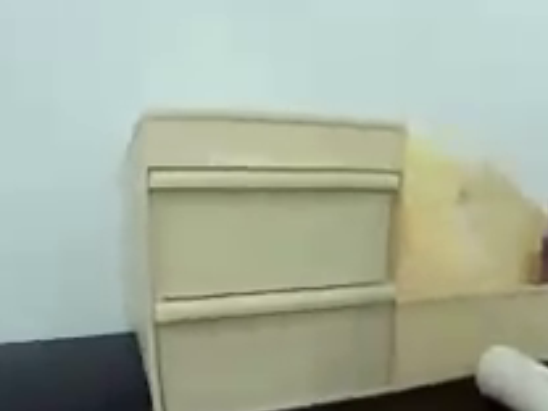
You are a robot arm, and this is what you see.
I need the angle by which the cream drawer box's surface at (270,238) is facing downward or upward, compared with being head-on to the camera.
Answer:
down by 7°
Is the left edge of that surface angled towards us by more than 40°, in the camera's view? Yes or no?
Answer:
no
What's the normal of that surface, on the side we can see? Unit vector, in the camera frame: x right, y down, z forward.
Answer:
(0.30, 0.06, -0.95)
